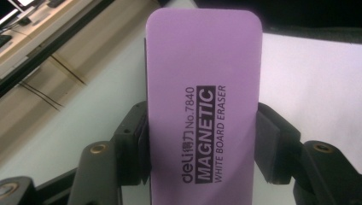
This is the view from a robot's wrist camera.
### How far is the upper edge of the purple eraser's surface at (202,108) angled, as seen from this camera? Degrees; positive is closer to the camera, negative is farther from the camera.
9

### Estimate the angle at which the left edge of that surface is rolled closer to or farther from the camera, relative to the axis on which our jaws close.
3 degrees closer to the camera.

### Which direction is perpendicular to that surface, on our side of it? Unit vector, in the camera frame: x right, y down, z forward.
(0.05, 0.12, -0.99)

